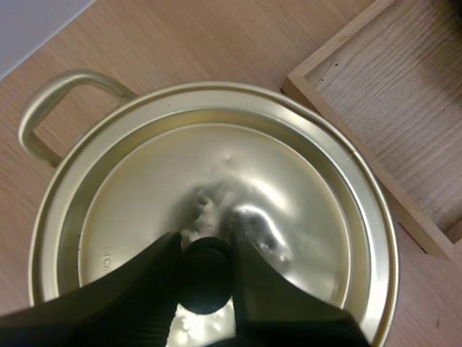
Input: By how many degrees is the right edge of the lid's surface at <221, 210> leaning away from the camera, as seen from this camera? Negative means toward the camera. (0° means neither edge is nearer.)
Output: -5
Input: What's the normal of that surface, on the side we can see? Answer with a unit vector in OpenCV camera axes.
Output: [-0.06, -0.04, -1.00]
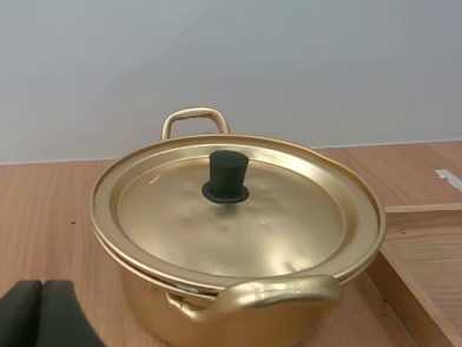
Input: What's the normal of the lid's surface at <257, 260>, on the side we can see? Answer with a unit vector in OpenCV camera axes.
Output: [0.06, -0.87, -0.49]
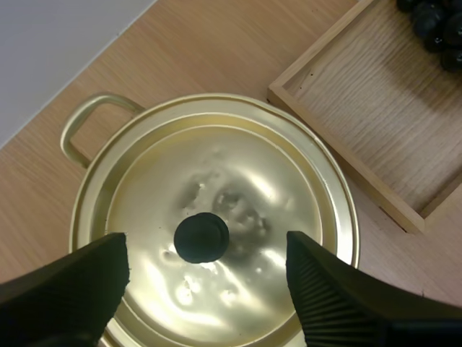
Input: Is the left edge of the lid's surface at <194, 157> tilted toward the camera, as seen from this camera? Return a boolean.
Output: false
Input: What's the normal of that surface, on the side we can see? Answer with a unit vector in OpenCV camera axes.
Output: [-0.15, -0.15, -0.98]
